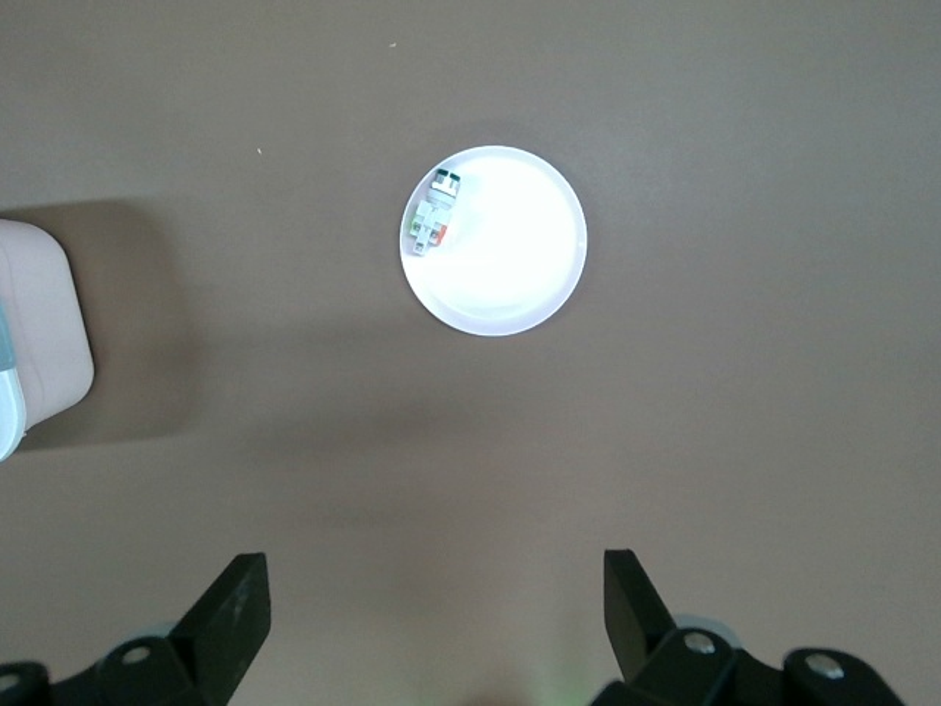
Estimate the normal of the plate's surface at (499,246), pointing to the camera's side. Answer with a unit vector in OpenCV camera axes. x=-0.03, y=0.18, z=-0.98
